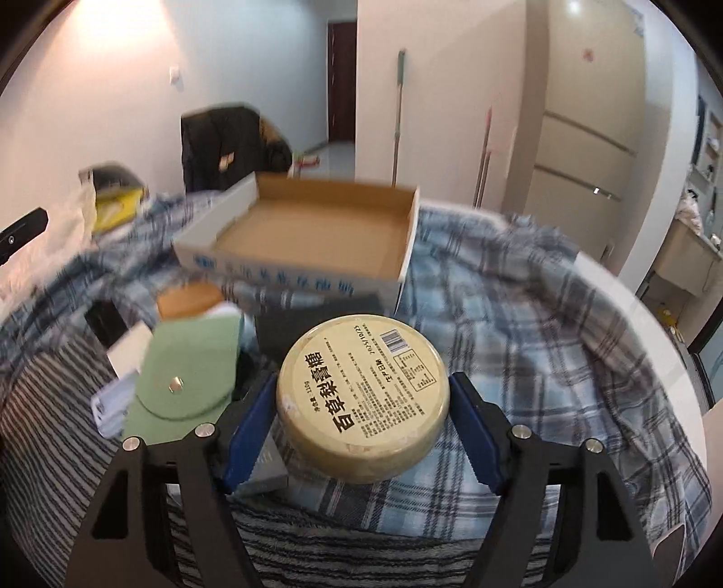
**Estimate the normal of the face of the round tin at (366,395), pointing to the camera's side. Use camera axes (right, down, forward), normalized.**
x=0.04, y=-0.71, z=-0.70

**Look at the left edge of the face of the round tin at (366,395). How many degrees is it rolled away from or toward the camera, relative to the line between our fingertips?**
2 deg toward the camera

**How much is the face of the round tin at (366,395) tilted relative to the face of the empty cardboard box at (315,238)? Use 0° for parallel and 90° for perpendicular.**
1 deg

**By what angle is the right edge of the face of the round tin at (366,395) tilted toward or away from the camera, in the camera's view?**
3 deg away from the camera

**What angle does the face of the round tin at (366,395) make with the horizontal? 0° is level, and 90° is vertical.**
2 deg

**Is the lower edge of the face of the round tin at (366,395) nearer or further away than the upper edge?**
Nearer

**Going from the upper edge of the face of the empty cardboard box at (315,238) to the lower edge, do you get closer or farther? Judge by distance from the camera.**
Closer

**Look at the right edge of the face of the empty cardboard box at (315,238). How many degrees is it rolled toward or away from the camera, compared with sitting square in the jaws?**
1 deg away from the camera

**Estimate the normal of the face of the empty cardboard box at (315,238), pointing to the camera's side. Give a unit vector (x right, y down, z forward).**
x=0.02, y=-0.70, z=-0.72

